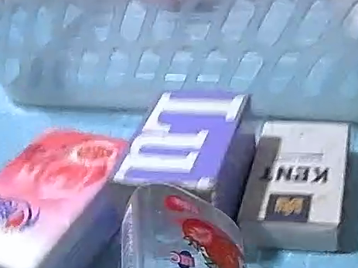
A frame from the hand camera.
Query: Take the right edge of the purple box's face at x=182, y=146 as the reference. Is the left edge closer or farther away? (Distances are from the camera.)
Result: Farther away
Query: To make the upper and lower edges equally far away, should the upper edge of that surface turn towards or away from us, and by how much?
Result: Turn it 53° towards us
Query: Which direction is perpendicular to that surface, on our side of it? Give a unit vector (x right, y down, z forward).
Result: (-0.17, -0.80, -0.57)
